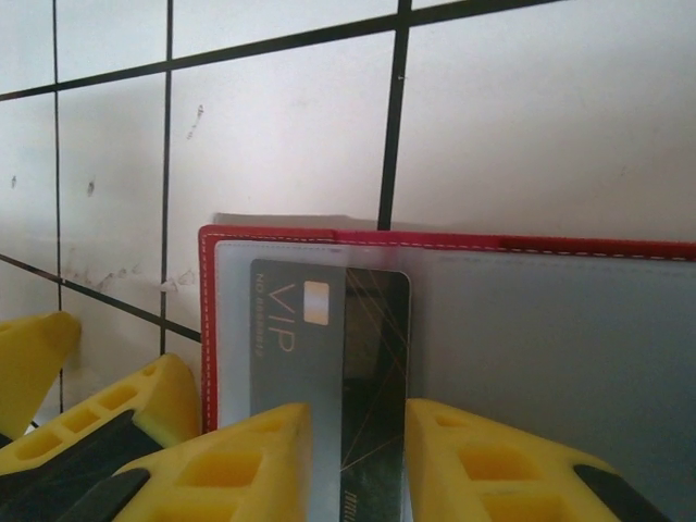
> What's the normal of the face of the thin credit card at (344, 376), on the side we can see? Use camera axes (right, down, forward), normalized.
(-0.57, 0.10, -0.81)
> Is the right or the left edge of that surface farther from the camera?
Left
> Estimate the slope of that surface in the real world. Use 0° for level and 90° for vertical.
2 degrees
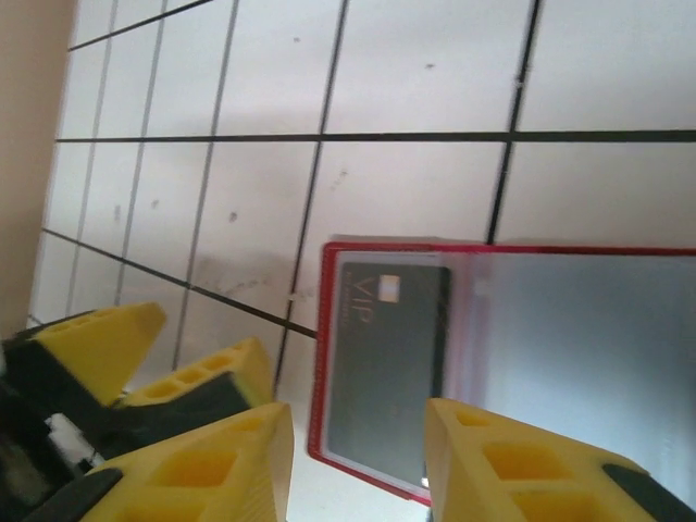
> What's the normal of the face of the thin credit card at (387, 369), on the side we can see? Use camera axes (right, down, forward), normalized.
(-0.61, -0.07, -0.79)
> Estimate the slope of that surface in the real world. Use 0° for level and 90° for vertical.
1 degree
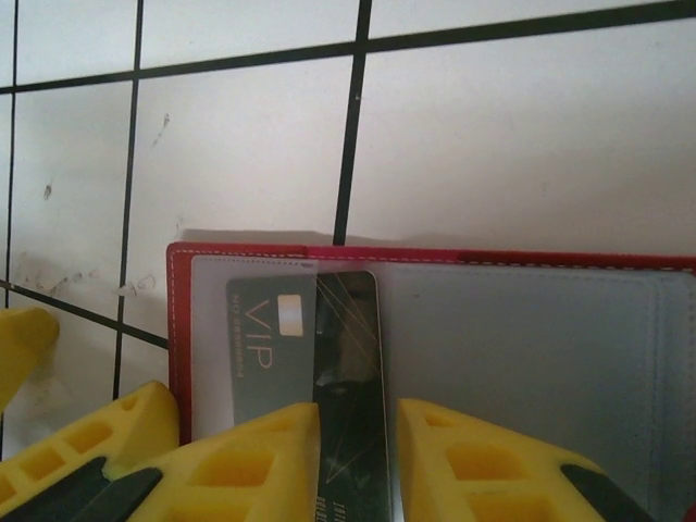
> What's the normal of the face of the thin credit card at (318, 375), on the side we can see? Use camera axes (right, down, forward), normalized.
(-0.46, 0.03, -0.89)
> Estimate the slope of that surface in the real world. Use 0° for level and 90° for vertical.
3 degrees
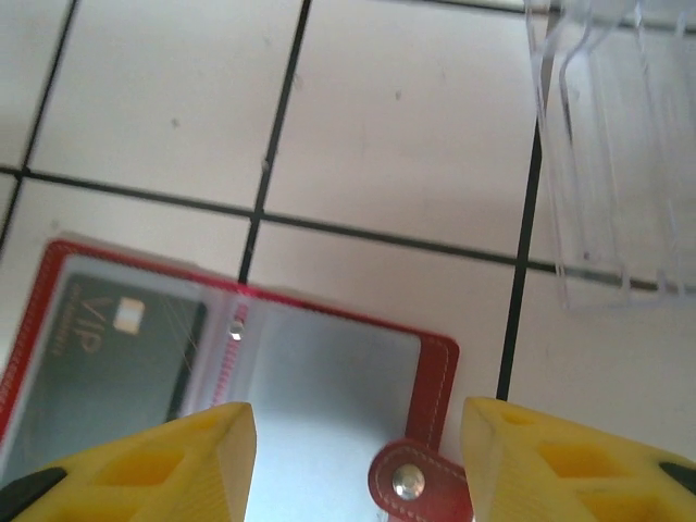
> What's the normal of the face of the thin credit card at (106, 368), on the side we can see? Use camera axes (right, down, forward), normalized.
(-0.07, -0.17, -0.98)
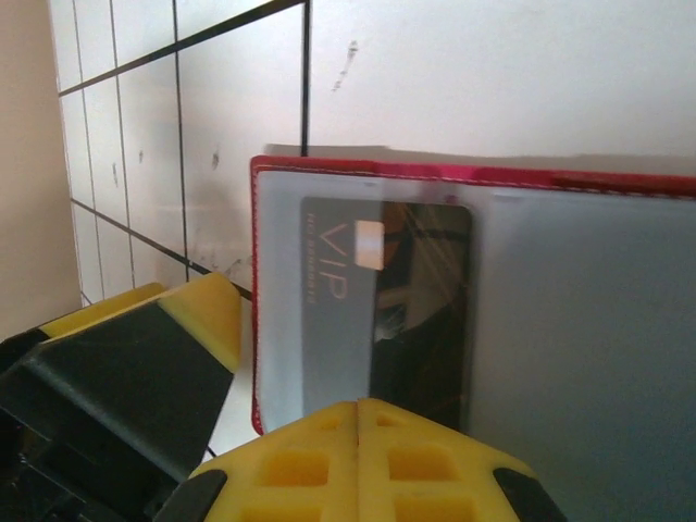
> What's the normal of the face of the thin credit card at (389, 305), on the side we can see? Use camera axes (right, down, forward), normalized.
(-0.65, 0.15, -0.74)
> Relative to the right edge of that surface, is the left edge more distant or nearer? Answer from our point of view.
More distant
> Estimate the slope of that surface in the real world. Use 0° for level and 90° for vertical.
8 degrees
